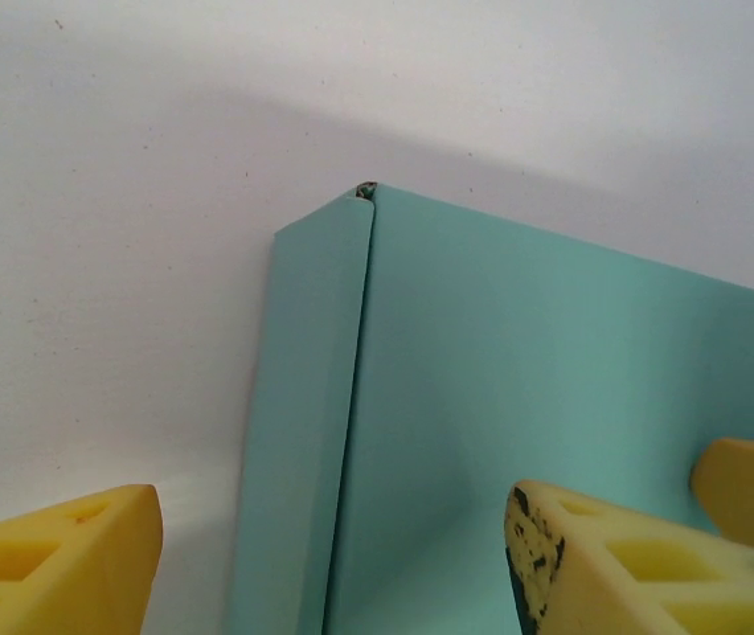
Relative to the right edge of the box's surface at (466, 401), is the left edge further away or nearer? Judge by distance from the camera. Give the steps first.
Normal (right, down, forward): [0.51, -0.02, -0.86]
Result: nearer
